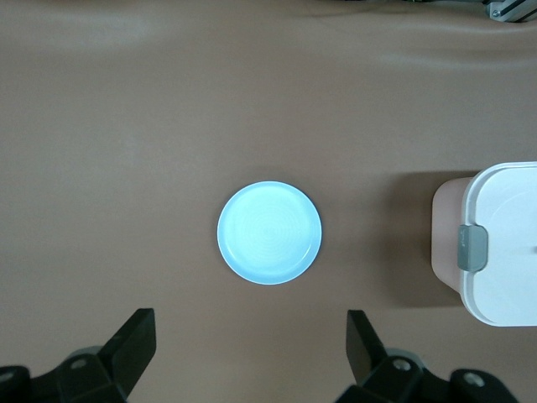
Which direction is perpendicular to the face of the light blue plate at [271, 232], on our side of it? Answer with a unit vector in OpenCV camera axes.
[0.00, 0.07, -1.00]
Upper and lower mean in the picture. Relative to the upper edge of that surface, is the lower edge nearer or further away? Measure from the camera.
further away
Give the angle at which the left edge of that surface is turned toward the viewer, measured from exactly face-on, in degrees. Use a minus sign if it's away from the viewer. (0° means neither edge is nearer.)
1
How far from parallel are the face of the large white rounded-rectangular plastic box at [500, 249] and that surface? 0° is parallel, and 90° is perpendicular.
3 degrees
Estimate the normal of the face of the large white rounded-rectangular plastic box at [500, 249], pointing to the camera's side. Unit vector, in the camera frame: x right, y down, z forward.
[0.06, 0.06, -1.00]
